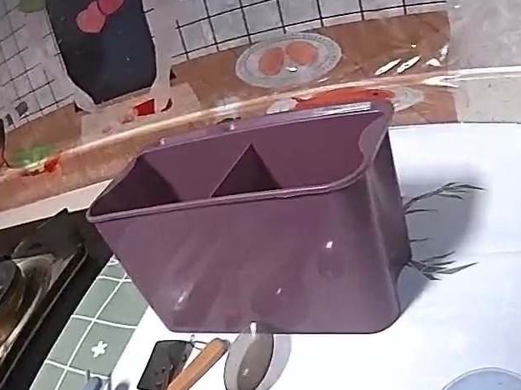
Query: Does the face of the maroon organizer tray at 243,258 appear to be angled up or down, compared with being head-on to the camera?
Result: down
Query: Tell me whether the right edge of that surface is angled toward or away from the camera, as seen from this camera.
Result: toward
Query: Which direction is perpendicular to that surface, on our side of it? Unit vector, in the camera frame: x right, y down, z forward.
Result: [-0.37, 0.59, -0.72]
